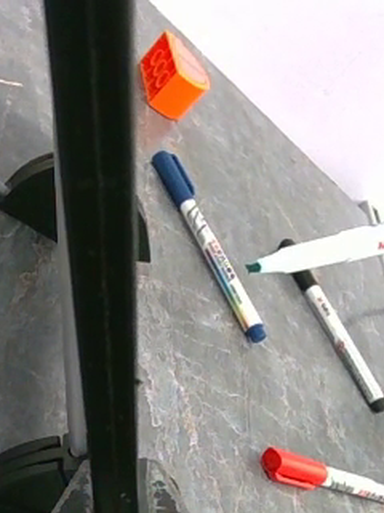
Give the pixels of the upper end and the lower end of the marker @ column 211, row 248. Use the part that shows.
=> column 159, row 151 and column 260, row 341
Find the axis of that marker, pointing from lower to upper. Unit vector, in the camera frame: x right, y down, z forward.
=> x=-0.41, y=-0.78, z=0.48
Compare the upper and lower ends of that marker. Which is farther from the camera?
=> the upper end
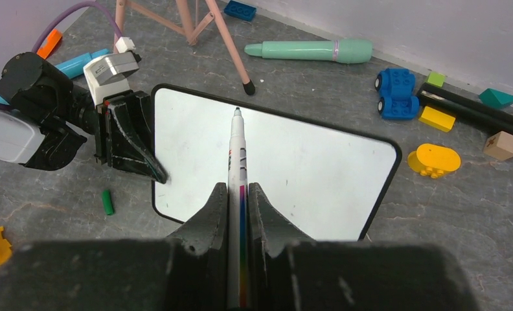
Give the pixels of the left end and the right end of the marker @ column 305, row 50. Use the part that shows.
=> column 244, row 50 and column 372, row 51
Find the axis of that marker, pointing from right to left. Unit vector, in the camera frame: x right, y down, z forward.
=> x=-0.99, y=-0.07, z=0.15
